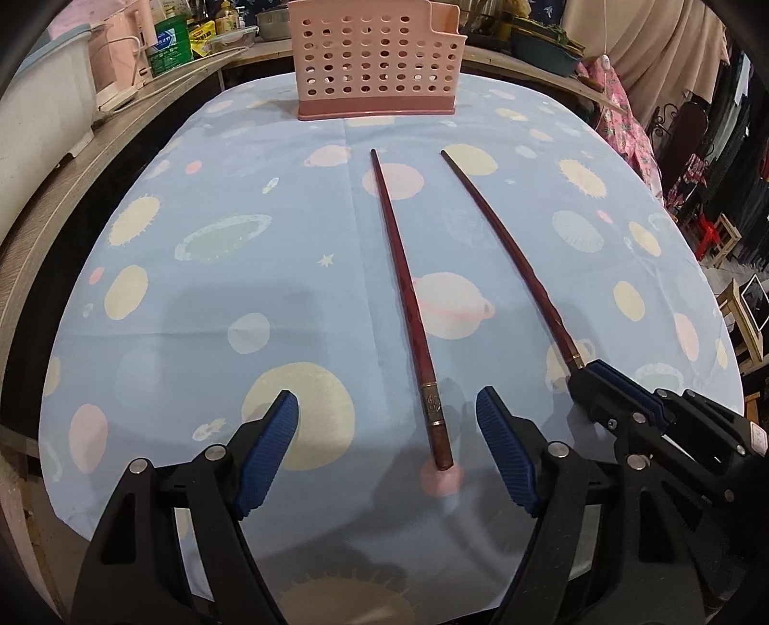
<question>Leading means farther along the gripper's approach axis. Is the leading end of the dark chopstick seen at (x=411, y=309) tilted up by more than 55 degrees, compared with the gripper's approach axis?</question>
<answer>No.</answer>
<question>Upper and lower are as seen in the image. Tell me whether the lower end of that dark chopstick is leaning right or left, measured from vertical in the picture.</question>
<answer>Right.</answer>
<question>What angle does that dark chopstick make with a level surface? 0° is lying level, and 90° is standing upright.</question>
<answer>0 degrees.</answer>
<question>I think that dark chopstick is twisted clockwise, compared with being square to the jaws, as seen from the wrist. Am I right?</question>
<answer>No.</answer>
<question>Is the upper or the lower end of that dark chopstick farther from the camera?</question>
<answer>Upper.</answer>
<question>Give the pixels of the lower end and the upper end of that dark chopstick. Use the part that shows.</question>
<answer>(x=444, y=470) and (x=372, y=149)</answer>
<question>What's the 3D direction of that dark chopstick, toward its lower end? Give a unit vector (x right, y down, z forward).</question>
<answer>(0.15, 0.86, -0.48)</answer>
